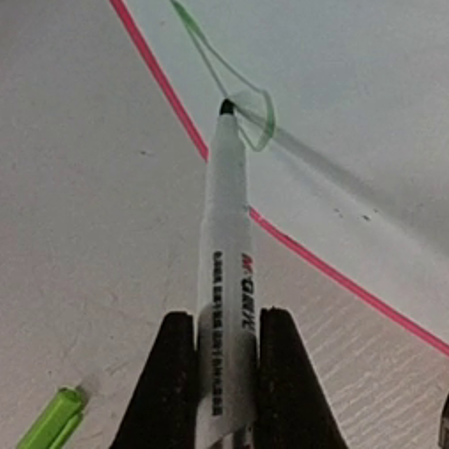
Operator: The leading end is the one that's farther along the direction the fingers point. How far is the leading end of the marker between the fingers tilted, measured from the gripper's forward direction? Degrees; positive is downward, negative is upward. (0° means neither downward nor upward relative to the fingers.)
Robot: -1
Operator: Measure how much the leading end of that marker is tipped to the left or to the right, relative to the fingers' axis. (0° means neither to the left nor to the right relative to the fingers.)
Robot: 0 degrees
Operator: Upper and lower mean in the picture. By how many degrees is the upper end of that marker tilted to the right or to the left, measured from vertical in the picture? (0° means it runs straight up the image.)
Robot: 0 degrees
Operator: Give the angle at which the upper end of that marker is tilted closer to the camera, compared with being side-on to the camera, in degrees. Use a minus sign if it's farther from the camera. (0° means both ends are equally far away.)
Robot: -43
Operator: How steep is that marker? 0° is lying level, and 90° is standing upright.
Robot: 19 degrees
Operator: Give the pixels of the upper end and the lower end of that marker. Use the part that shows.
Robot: (227, 101) and (226, 448)
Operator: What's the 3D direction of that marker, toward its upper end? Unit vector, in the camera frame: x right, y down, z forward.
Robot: [0.01, -0.73, 0.69]
